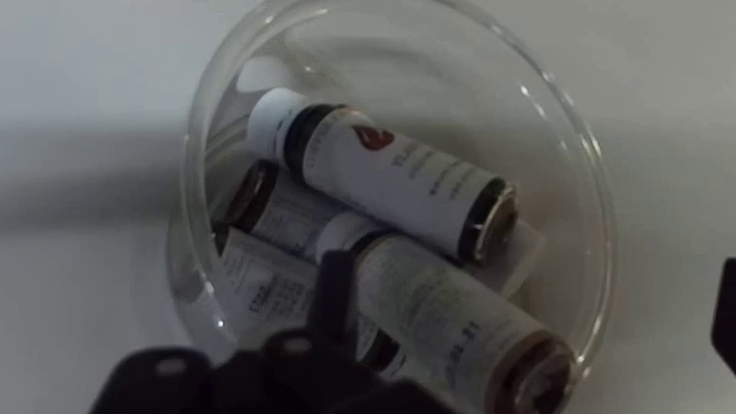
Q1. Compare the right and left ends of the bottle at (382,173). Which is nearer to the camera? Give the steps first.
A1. Ends: right (509,236); left (252,110)
Axis, left to right (right, down, forward): [0.85, 0.43, -0.31]
Result: right

